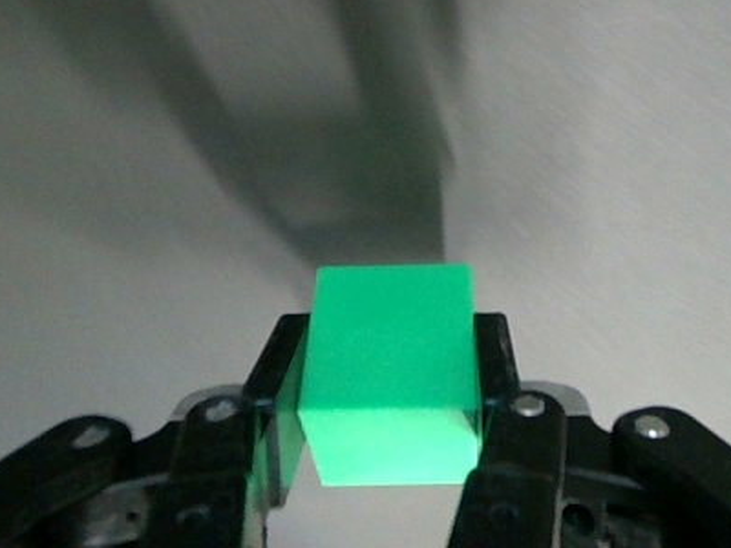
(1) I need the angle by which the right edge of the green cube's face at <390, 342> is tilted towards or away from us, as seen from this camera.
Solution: Towards by 4°.
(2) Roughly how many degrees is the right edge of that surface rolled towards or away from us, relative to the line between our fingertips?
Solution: 0°.
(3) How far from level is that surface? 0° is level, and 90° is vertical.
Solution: 87°.
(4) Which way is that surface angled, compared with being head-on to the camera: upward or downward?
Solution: Up.
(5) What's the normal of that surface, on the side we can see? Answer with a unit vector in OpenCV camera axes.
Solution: x=-0.08, y=-0.63, z=-0.77
